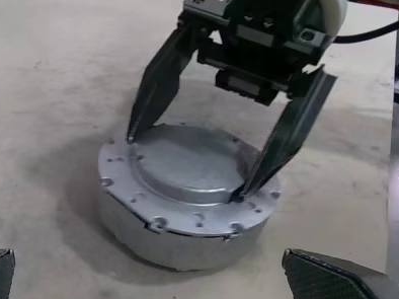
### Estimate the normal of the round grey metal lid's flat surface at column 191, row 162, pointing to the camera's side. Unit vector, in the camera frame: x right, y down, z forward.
[0.17, -0.82, -0.54]

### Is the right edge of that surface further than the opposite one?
Yes.

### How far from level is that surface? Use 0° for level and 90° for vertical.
3°.

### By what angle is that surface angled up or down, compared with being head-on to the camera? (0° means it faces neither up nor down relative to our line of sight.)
55° up.

